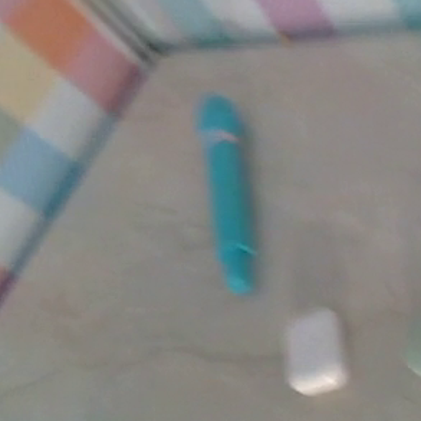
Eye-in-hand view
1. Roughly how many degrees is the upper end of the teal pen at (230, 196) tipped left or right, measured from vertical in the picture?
7° left.
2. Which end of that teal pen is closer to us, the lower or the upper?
Lower.
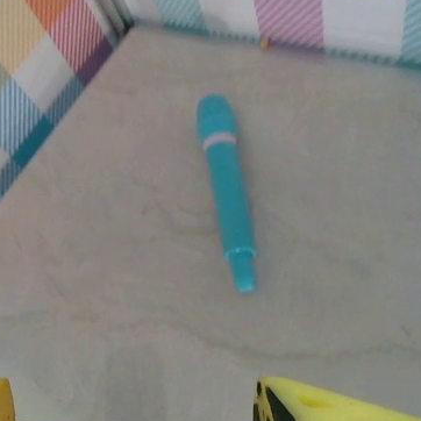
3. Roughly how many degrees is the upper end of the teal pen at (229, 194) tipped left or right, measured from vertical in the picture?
11° left.
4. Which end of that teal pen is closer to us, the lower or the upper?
Lower.
